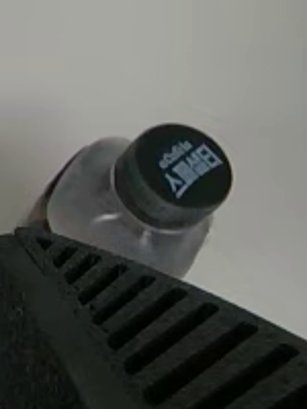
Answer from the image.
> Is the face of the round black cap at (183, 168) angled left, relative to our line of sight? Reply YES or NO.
NO
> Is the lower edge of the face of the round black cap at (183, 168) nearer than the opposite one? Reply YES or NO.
YES
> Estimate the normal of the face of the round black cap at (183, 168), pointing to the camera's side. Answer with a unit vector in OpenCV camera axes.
(0.40, -0.42, -0.82)
